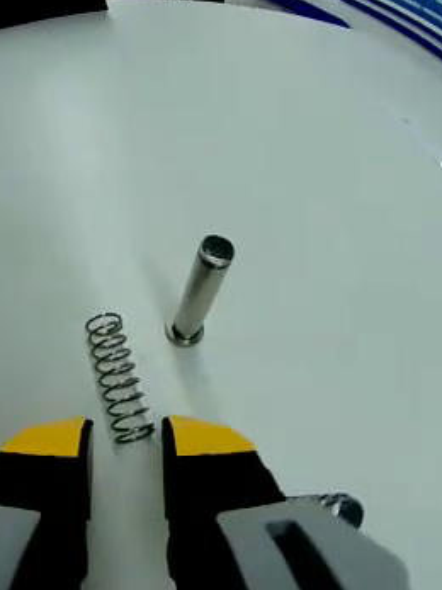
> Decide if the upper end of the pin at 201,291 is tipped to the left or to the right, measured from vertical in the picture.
to the right
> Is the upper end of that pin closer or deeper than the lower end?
closer
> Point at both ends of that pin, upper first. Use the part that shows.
222,236 and 179,345
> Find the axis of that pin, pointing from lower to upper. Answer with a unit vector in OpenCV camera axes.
x=0.26, y=-0.53, z=-0.81
